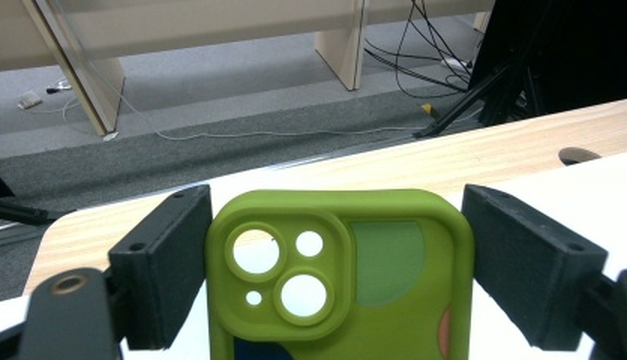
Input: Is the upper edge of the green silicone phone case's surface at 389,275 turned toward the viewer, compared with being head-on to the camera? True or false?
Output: True.
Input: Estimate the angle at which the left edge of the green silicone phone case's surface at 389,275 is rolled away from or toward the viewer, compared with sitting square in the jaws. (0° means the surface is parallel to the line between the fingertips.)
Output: 0°.
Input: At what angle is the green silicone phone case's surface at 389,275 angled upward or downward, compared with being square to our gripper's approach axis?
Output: 13° upward.
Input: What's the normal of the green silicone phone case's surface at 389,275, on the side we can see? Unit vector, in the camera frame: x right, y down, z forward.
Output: [0.02, 0.08, -1.00]
